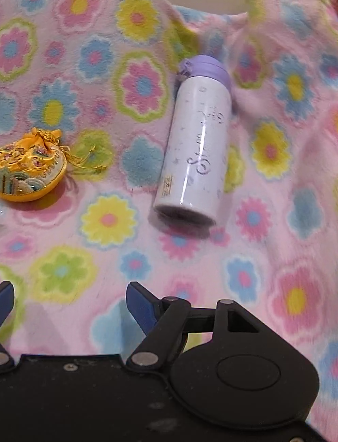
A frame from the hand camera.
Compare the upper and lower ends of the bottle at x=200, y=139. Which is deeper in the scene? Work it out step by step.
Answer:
Ends: upper x=208, y=55; lower x=182, y=222
Axis, lower to upper (right, down, forward): (0.26, -0.94, 0.21)
Result: the upper end
